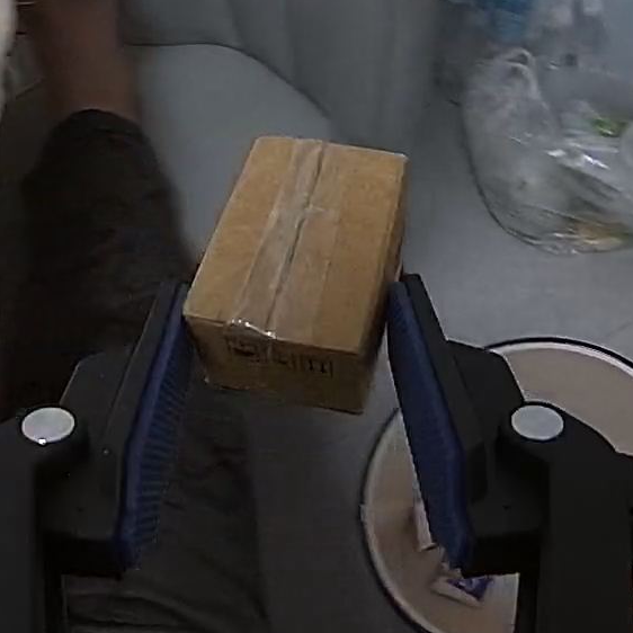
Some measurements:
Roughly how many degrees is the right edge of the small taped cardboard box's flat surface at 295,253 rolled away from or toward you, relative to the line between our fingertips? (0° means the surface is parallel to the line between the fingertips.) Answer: toward me by 4 degrees
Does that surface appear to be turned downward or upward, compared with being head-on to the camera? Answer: upward
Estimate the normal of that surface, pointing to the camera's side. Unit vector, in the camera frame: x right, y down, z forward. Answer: (-0.03, -0.47, -0.88)
